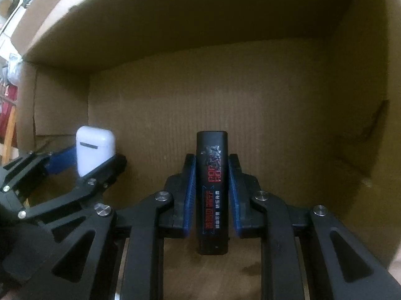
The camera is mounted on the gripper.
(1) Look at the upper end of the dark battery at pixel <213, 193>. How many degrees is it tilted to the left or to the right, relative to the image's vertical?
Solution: left by 1°
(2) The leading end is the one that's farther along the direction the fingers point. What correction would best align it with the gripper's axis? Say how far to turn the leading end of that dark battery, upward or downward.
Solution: turn it down by 64°
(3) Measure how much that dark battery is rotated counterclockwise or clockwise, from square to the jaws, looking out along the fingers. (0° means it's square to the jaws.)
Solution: CCW by 2°
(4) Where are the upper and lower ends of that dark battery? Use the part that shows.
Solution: <211, 131> and <214, 254>
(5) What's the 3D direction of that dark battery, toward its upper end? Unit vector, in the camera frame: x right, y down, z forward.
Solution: x=-0.02, y=-1.00, z=0.00
